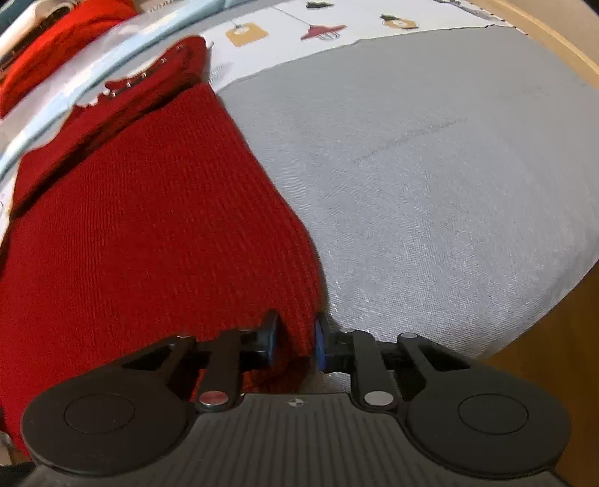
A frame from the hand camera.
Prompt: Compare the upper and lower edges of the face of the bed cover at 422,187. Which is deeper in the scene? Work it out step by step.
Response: Normal (right, down, forward): [-0.17, -0.43, -0.88]
Result: the upper edge

